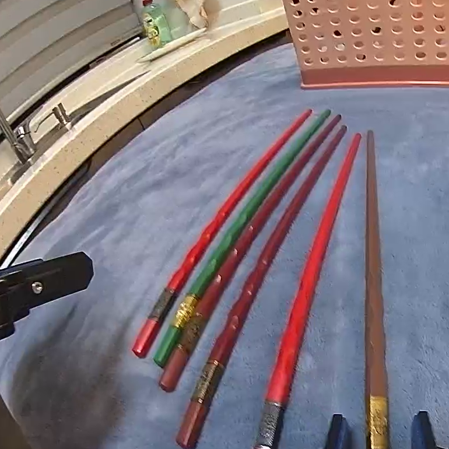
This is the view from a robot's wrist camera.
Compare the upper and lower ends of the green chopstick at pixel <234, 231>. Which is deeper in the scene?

the upper end

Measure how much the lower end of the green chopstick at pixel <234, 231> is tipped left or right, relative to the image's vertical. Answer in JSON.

{"direction": "left", "degrees": 34}

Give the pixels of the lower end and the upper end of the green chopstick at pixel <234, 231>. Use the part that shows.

<157, 365> and <329, 109>

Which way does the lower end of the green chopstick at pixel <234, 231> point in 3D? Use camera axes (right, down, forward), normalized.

(-0.48, 0.68, -0.56)

